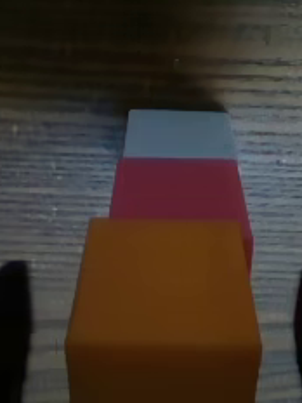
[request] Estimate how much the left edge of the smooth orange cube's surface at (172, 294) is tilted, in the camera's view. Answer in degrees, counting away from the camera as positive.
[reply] 0
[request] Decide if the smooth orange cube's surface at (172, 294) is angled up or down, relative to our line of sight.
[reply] Up.
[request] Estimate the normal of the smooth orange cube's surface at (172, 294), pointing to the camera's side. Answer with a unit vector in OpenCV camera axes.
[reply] [-0.02, -0.77, -0.64]
